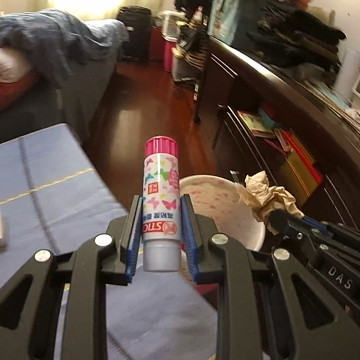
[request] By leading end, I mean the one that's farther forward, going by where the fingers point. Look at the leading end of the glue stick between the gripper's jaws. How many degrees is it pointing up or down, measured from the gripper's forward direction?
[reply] 38 degrees up
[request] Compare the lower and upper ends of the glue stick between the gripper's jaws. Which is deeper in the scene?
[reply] the upper end
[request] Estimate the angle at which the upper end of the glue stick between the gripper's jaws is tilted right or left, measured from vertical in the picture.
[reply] 0 degrees
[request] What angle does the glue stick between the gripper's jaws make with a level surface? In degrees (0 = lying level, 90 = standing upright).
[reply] 15 degrees
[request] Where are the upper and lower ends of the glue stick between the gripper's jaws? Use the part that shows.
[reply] (x=161, y=136) and (x=161, y=272)
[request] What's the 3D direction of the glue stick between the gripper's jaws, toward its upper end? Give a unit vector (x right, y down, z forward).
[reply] [-0.04, -0.88, 0.47]
